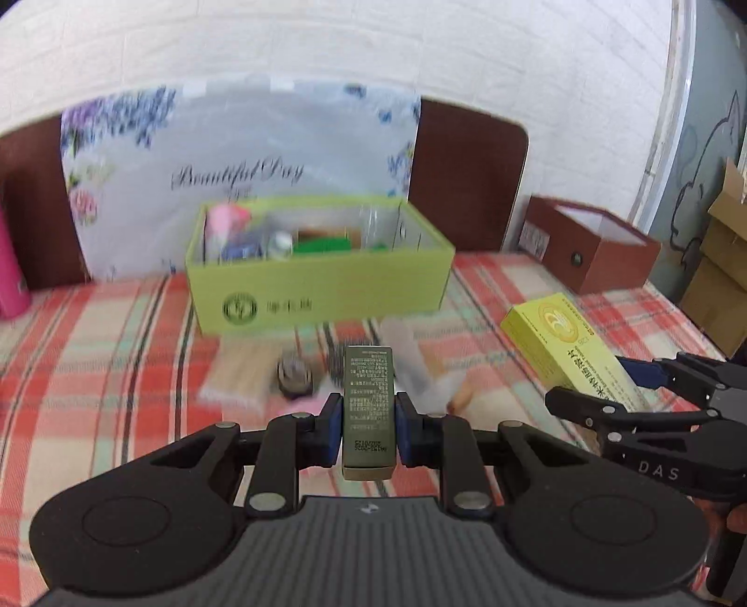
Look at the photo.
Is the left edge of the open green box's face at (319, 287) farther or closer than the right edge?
Closer
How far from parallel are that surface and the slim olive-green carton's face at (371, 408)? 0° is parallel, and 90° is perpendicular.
84°
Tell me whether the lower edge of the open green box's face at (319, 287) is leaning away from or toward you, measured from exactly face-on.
Away
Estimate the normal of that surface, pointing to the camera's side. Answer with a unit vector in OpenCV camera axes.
x=0.30, y=0.63, z=-0.72
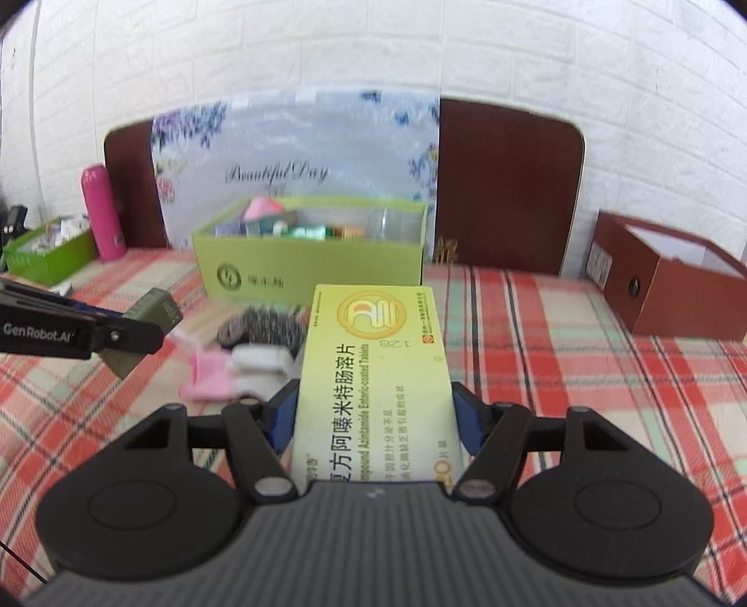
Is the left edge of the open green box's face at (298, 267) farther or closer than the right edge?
Farther
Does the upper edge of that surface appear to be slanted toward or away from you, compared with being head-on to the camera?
Toward
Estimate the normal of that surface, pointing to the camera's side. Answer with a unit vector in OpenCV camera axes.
x=-0.17, y=0.56, z=-0.81
